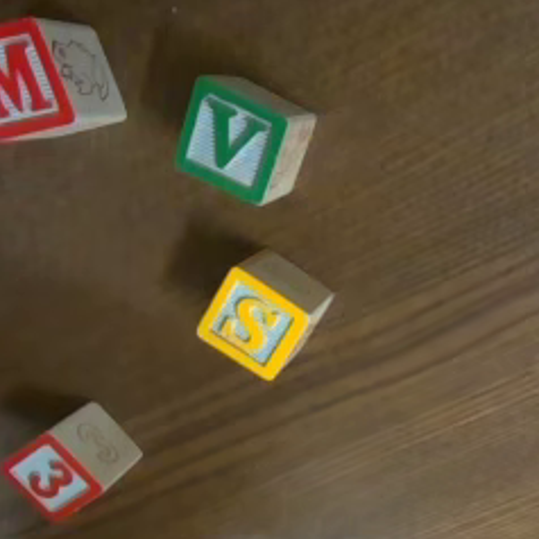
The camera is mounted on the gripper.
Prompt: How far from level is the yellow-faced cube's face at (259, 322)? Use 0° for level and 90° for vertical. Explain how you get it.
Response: Normal (right, down, forward): (-0.34, 0.23, -0.91)
Up: (-0.33, 0.25, -0.91)
Result: 1°

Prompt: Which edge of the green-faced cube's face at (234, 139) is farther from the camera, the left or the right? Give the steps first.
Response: Normal (right, down, forward): (-0.35, 0.24, -0.91)
Result: the left edge

